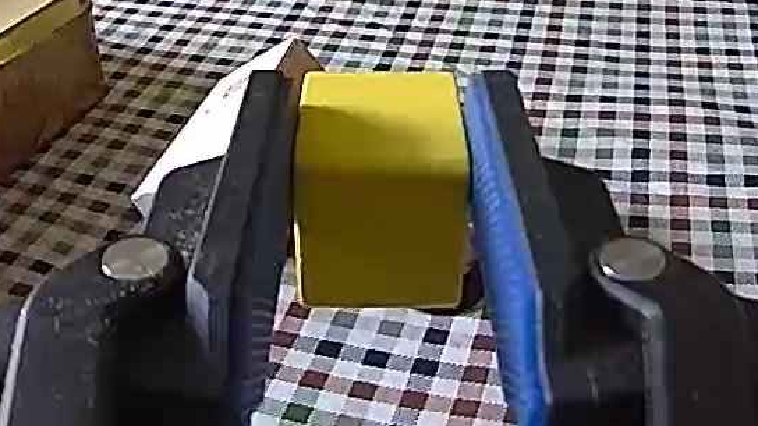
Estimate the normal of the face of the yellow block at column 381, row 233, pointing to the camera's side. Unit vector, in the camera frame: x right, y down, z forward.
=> [-0.08, 0.73, -0.68]
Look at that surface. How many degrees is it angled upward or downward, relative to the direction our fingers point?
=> 10 degrees down
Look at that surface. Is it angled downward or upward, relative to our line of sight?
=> down
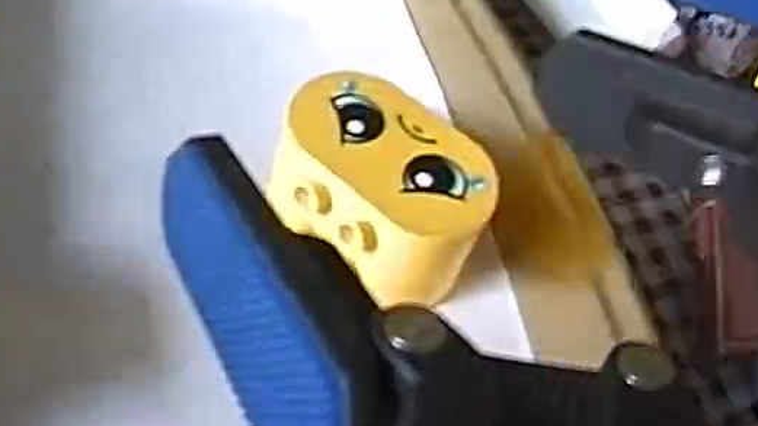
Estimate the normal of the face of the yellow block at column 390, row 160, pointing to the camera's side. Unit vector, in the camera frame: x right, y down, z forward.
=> [0.25, -0.62, -0.74]
